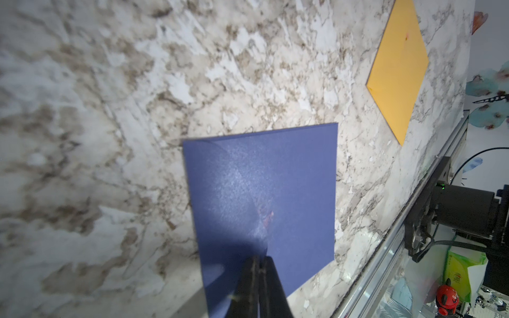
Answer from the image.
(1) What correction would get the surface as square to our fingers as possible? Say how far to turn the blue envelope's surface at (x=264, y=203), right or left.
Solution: turn it 36 degrees left
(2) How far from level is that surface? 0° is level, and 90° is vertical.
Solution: 1 degree
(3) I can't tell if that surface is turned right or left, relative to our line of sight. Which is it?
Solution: right
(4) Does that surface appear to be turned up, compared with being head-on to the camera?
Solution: no
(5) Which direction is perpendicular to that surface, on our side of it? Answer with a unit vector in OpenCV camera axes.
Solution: x=0.56, y=0.13, z=-0.82
